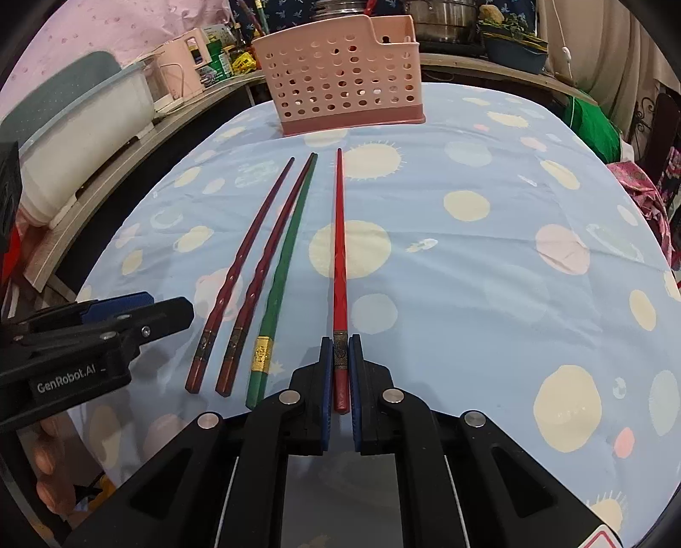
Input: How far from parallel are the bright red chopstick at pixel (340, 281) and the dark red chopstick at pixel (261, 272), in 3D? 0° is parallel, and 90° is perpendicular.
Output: 9°.
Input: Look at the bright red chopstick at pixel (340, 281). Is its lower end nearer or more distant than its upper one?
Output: Nearer.
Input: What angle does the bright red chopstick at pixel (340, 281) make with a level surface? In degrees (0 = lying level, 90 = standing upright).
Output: 1°.
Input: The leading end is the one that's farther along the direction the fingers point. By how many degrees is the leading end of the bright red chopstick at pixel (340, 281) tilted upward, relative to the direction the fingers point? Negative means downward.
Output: 38
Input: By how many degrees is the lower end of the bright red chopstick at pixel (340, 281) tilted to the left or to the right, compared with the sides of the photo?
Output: Right by 1°.
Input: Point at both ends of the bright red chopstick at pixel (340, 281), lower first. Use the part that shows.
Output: (341, 413) and (339, 148)
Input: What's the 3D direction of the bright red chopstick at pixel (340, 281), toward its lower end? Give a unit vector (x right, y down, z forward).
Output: x=0.01, y=0.78, z=-0.62
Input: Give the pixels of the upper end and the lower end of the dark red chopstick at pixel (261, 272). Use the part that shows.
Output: (313, 152) and (221, 395)
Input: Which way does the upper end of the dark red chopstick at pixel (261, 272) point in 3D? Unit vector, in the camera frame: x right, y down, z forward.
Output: x=0.14, y=-0.80, z=0.59
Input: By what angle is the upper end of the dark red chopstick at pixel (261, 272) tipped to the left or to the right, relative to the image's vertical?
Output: Right by 21°.
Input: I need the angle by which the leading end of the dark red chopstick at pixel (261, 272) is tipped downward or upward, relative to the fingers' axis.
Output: Up by 40°.
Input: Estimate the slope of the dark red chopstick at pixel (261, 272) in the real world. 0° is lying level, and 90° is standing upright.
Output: 1°.
